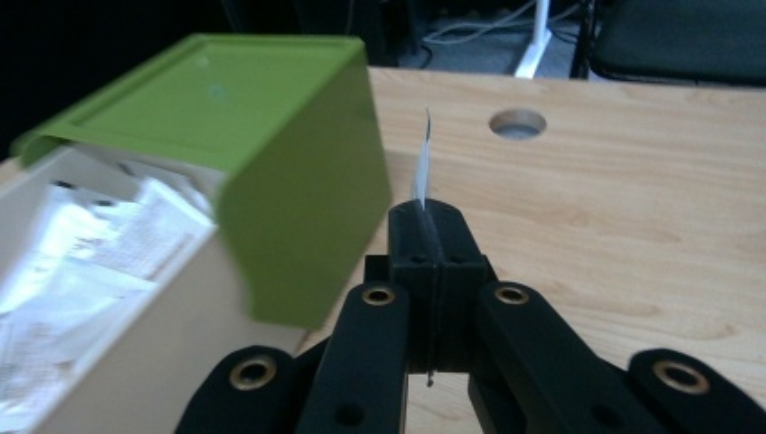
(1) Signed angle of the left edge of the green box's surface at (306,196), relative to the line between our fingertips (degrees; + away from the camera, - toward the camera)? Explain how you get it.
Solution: Normal (right, down, forward): x=0.91, y=0.19, z=-0.38
Line between the fingertips: x=1.00, y=0.01, z=0.01
Result: -65
